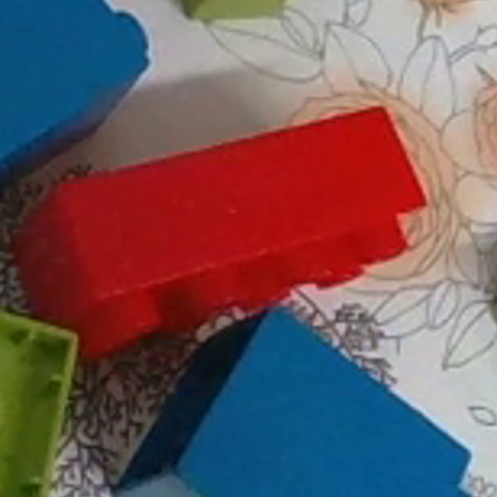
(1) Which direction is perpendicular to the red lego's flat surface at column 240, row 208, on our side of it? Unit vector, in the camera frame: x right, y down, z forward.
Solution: x=0.40, y=-0.26, z=-0.88
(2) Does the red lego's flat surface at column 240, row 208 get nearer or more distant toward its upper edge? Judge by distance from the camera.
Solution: More distant
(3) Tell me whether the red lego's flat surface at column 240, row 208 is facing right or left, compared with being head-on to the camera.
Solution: Right
